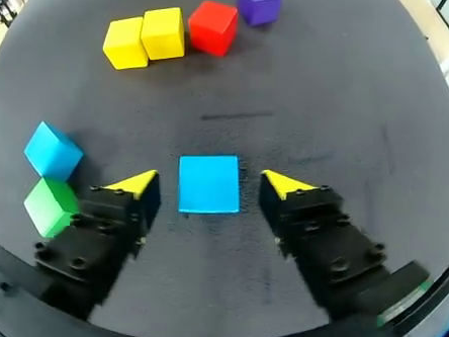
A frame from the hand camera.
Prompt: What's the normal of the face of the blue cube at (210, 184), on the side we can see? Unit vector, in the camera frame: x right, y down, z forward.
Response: (0.00, -0.12, -0.99)

